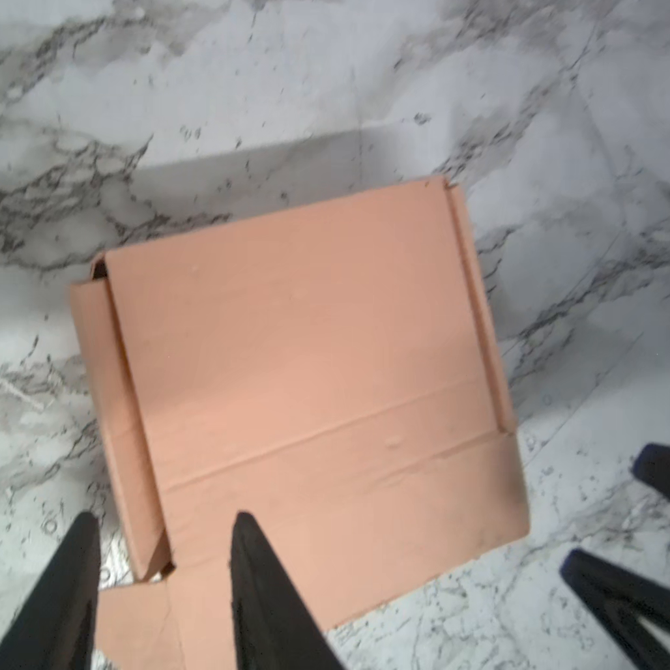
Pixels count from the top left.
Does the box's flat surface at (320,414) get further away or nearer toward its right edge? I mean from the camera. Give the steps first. Normal (right, down, forward): x=0.55, y=0.03, z=-0.83
Result: Further away.
